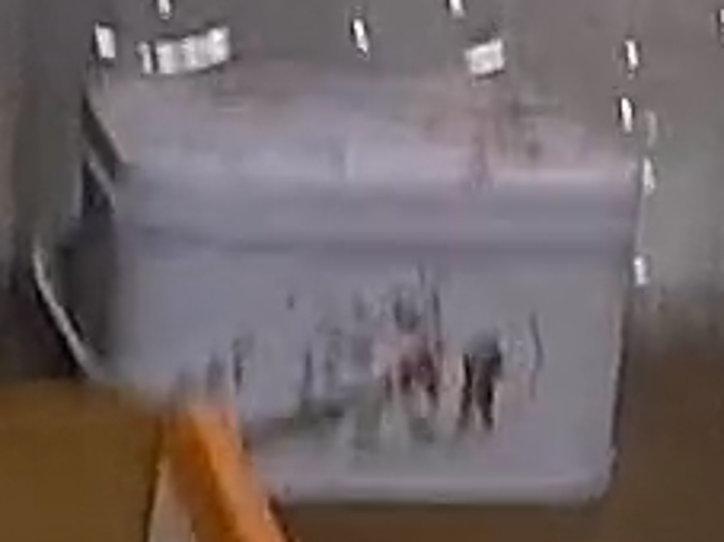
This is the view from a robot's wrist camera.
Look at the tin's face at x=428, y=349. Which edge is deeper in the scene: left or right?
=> Right
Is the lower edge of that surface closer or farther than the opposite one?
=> Farther
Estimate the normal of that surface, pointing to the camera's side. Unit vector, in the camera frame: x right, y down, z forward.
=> (0.31, 0.25, -0.92)
